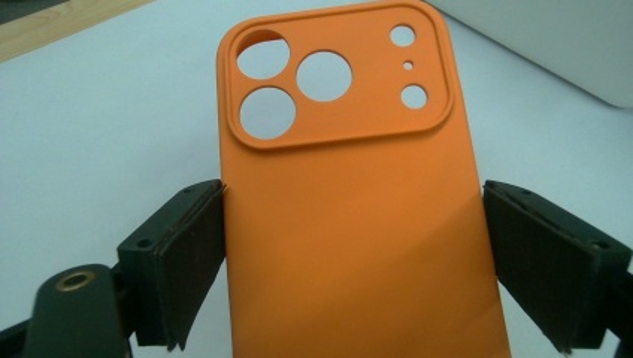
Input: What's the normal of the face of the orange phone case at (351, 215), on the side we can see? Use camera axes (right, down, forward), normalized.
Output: [-0.05, -0.12, -0.99]
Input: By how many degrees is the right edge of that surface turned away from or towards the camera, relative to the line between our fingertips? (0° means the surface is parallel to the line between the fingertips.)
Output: 3 degrees towards the camera
